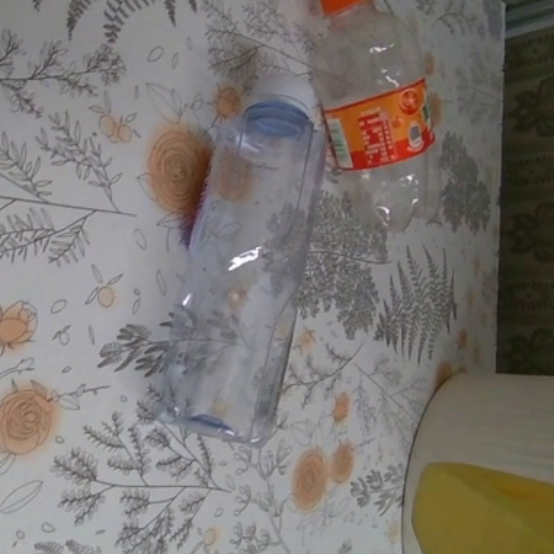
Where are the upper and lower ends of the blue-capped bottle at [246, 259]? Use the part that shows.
[286, 75] and [207, 434]
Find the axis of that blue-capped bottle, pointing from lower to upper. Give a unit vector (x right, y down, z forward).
[0.19, -0.95, 0.27]
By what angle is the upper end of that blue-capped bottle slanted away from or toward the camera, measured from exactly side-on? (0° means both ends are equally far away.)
Away by 18 deg
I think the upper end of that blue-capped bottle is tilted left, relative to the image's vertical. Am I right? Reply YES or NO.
NO
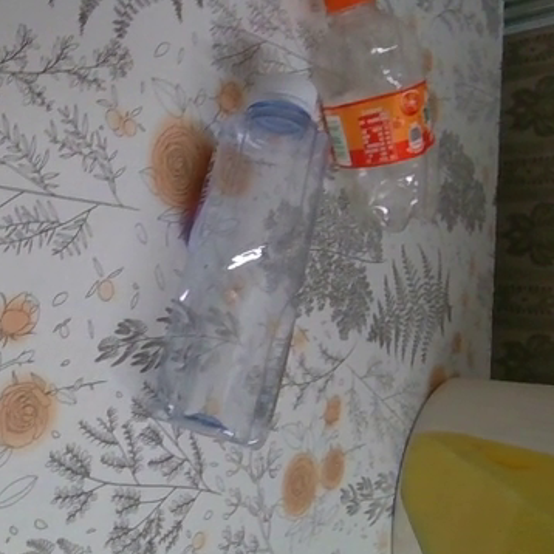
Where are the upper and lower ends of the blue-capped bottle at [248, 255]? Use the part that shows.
[288, 74] and [207, 433]
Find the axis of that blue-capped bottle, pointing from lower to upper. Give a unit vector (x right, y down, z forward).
[0.19, -0.93, 0.31]
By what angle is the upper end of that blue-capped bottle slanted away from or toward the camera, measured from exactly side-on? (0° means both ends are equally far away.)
Away by 21 deg
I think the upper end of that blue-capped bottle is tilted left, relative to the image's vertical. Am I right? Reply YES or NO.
NO
